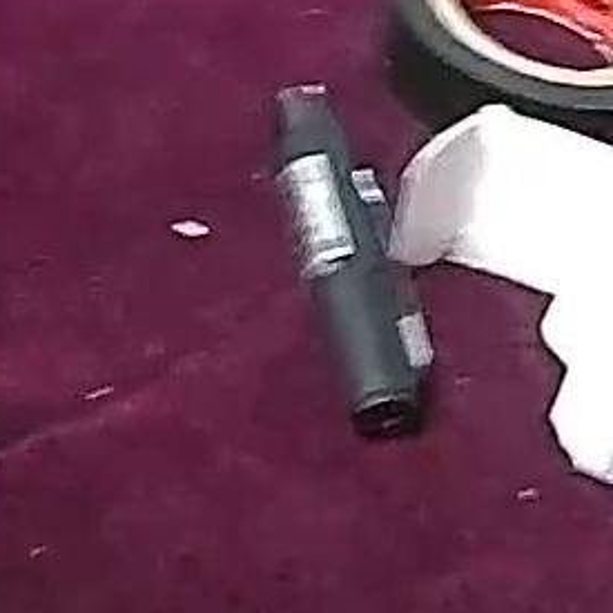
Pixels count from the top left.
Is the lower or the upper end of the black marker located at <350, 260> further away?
upper
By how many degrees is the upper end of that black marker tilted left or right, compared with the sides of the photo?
left by 19 deg
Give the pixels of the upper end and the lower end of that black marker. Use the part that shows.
<290, 87> and <411, 432>
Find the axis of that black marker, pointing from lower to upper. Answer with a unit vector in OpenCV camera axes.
x=-0.25, y=-0.77, z=0.58
